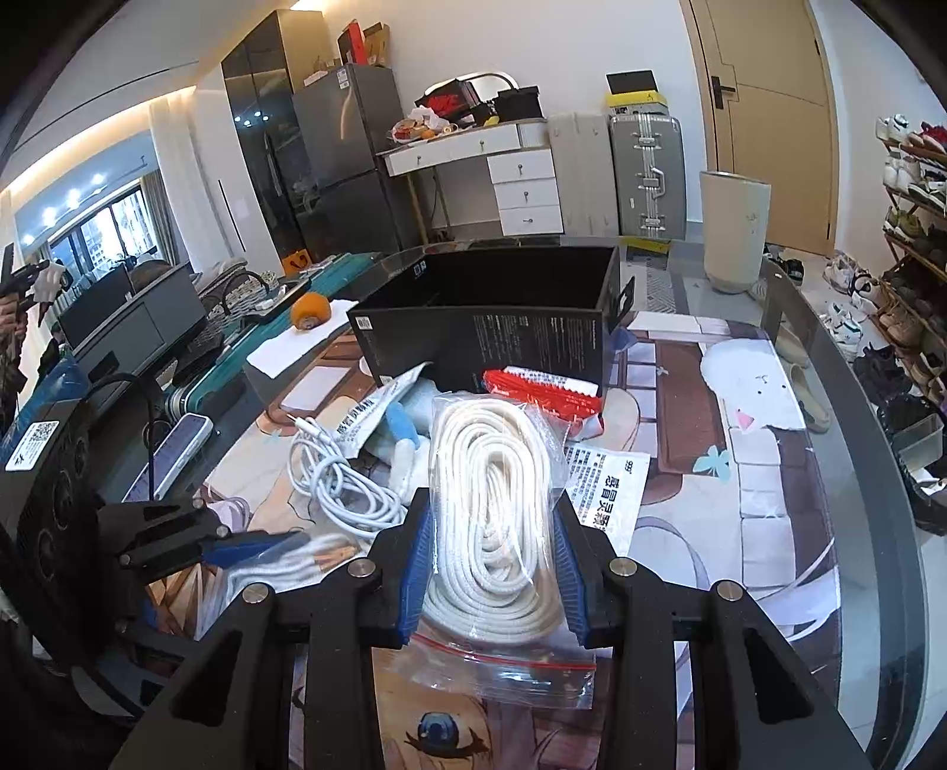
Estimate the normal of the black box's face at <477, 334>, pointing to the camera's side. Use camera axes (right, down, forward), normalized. [-0.41, 0.60, -0.69]
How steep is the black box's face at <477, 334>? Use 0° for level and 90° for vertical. 89 degrees
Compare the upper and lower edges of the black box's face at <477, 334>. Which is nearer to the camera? Upper
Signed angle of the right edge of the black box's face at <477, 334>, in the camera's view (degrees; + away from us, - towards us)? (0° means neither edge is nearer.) -27
